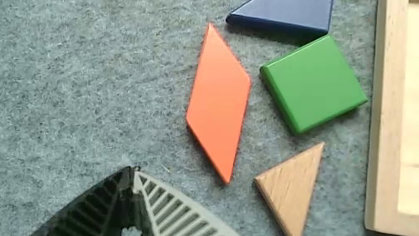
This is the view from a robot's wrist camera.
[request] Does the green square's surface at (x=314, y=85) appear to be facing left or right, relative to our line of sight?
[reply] Right
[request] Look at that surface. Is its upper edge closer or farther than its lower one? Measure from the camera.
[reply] Farther
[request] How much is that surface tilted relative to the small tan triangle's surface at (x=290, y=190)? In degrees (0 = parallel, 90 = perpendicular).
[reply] 1°
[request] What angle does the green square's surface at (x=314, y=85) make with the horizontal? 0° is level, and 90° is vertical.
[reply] 0°
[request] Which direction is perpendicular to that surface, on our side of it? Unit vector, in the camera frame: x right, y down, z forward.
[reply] (0.07, -0.17, -0.98)
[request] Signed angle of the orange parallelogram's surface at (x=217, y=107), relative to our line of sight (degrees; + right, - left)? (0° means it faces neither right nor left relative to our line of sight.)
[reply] 5
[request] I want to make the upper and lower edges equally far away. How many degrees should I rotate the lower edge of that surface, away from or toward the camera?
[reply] Turn it 11° away from the camera
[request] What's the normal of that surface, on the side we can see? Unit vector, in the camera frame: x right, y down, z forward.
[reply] (0.06, -0.16, -0.98)
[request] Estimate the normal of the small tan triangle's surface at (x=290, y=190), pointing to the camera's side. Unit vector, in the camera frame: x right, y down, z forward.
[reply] (0.08, -0.17, -0.98)
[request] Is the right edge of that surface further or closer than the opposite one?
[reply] Further
